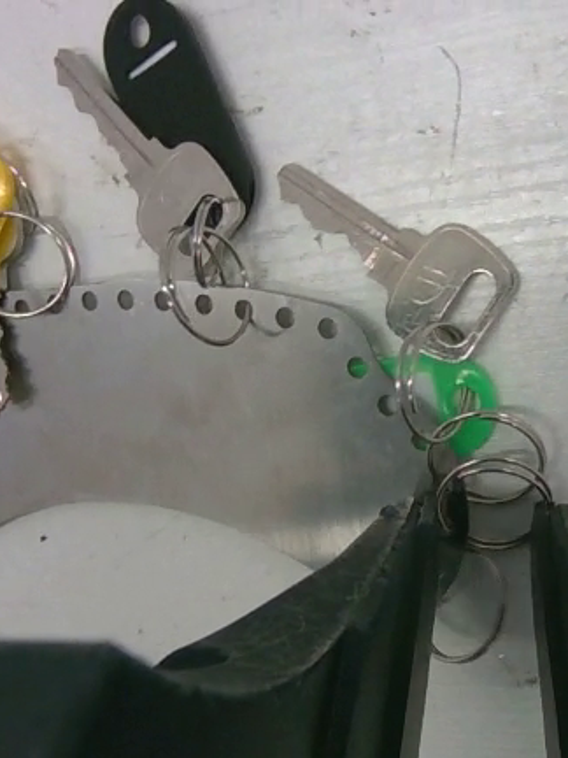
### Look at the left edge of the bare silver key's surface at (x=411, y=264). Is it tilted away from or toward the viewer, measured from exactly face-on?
away from the viewer

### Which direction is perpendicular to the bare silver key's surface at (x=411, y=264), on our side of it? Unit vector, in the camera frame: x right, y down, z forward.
[-0.48, 0.15, -0.87]

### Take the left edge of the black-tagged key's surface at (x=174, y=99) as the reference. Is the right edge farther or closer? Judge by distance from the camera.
closer

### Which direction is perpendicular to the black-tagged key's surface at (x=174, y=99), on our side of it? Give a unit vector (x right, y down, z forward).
[-0.50, 0.19, -0.85]

